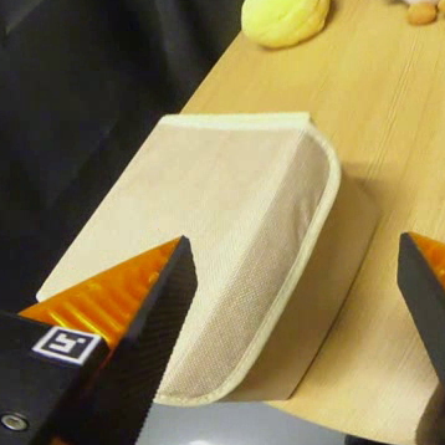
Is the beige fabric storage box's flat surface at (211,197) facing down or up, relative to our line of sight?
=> Up.
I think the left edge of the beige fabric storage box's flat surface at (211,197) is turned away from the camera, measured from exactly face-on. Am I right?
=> Yes.
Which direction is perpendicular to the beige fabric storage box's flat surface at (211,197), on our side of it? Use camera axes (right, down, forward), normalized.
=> [-0.61, -0.43, -0.66]
